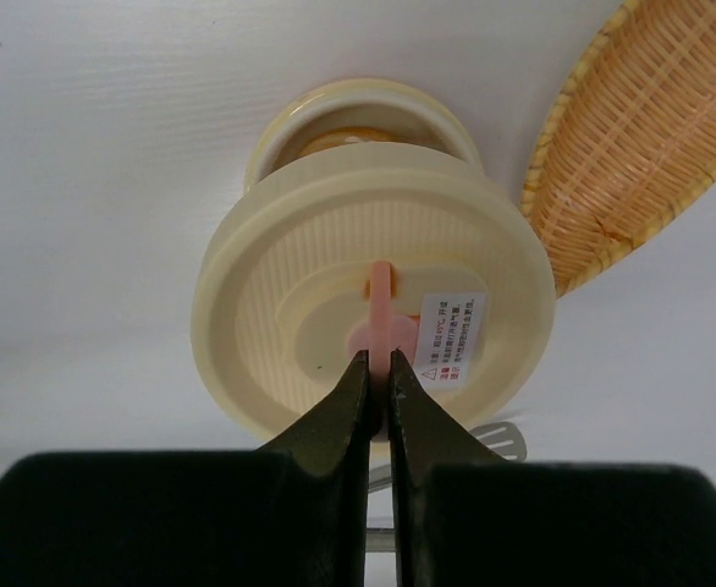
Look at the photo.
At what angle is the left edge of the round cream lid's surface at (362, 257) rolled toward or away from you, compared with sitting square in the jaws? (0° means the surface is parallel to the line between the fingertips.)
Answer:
6° toward
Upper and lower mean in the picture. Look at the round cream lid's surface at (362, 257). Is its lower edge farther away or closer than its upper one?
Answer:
farther away
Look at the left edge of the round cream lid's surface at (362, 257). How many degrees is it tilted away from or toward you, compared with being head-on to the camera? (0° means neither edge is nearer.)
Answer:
4° toward
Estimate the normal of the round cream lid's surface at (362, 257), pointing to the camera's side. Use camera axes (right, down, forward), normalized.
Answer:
(0.05, 0.52, -0.85)
